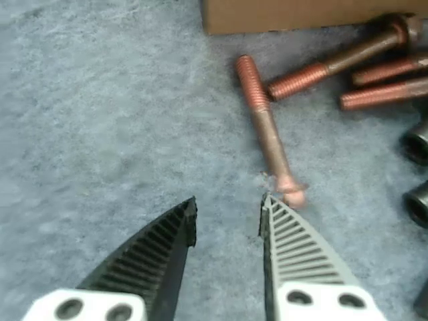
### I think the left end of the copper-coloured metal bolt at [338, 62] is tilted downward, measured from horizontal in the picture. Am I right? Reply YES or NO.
YES

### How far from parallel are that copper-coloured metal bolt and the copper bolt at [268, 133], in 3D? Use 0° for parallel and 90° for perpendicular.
82 deg

